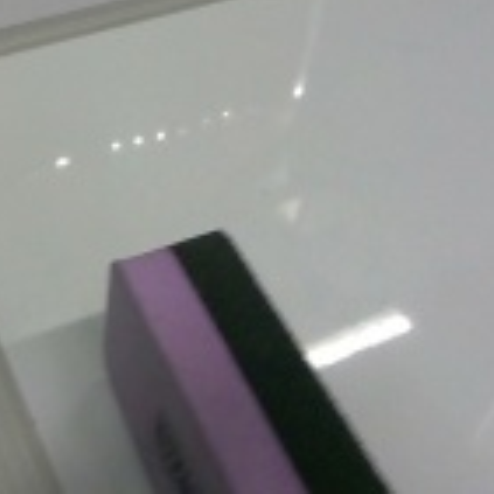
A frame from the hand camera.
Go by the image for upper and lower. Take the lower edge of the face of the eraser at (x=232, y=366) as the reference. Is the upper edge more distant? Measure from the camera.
yes
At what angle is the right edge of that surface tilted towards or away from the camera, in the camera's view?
away by 7°
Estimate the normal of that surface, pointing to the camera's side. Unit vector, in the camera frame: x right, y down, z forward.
[0.11, -0.65, -0.75]
